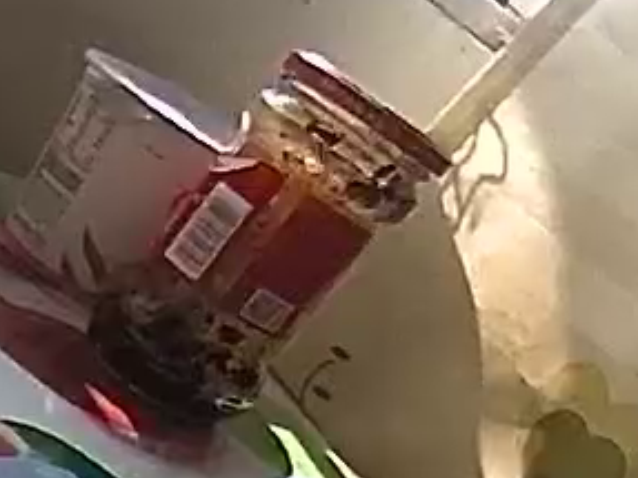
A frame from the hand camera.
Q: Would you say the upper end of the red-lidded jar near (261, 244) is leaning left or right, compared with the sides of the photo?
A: right
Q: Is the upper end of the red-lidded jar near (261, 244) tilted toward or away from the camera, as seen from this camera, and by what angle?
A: 8° toward
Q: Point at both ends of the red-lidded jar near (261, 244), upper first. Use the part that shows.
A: (378, 96) and (146, 397)
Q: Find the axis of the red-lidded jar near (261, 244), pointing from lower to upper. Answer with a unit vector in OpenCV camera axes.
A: x=0.60, y=-0.80, z=-0.10
